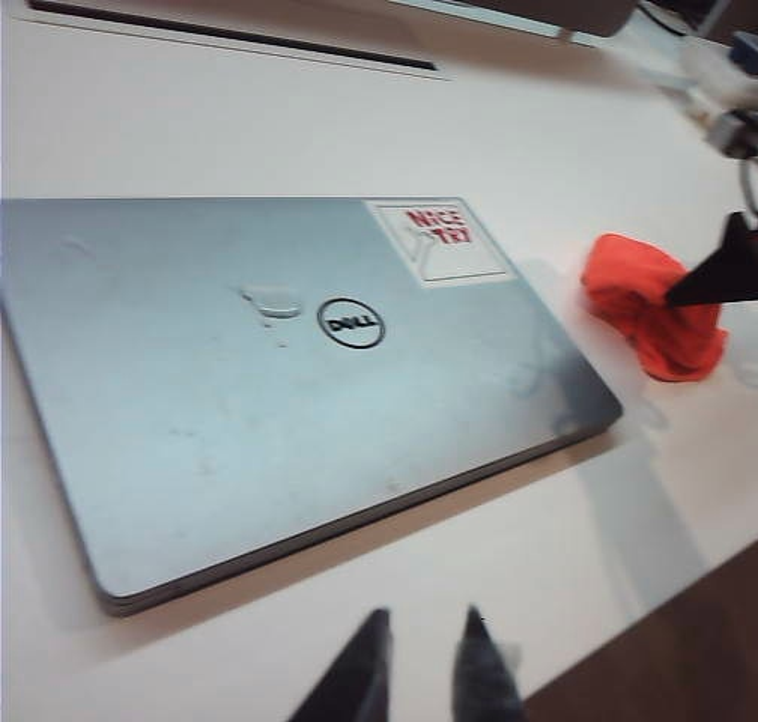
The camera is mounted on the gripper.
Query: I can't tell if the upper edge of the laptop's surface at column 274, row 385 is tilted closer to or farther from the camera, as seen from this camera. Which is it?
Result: Farther
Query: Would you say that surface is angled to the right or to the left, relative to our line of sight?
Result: Right
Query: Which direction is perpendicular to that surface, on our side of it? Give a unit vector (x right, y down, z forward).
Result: [0.33, -0.64, -0.69]
